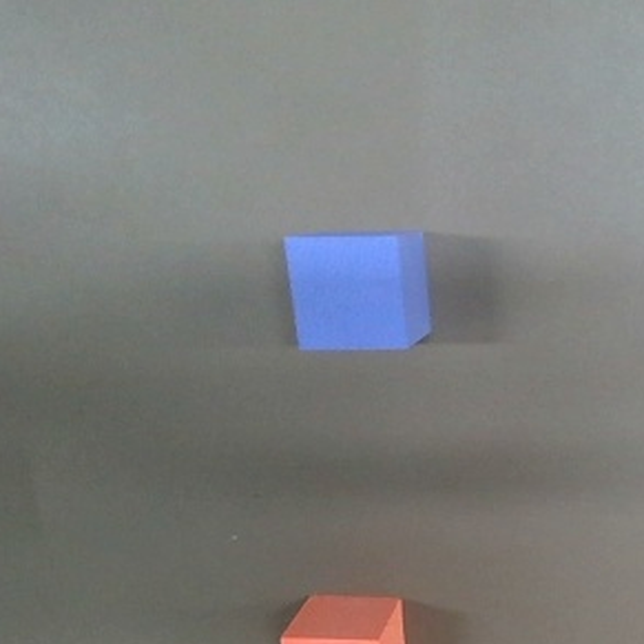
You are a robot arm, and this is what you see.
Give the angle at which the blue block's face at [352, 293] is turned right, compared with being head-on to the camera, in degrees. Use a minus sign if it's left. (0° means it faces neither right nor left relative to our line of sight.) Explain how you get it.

Normal (right, down, forward): (-0.32, 0.15, -0.93)
Result: -17

